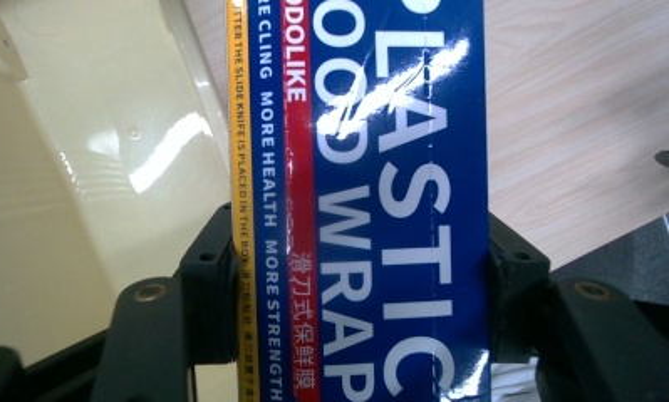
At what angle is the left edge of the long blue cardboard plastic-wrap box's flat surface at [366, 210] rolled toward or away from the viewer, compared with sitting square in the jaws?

2 degrees toward the viewer

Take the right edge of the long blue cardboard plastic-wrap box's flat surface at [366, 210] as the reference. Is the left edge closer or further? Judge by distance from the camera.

closer

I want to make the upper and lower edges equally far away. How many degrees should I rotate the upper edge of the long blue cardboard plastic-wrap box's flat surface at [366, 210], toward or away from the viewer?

turn it 2 degrees away from the viewer

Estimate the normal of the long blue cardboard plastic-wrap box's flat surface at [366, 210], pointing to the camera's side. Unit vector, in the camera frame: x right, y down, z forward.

(0.09, 0.02, -1.00)

